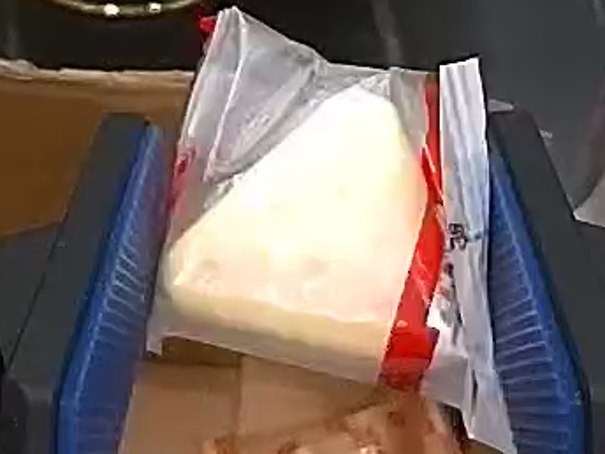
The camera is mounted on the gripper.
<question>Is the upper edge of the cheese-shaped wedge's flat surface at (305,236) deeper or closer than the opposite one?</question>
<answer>Deeper</answer>
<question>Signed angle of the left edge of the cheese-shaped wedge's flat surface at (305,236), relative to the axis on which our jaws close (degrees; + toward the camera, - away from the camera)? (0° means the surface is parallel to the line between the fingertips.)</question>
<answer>-7</answer>
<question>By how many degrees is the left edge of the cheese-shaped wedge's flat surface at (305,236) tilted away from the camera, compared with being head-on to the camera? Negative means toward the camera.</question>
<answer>8</answer>
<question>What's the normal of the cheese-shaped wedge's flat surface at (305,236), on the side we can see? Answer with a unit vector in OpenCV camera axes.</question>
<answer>[-0.13, -0.33, -0.93]</answer>
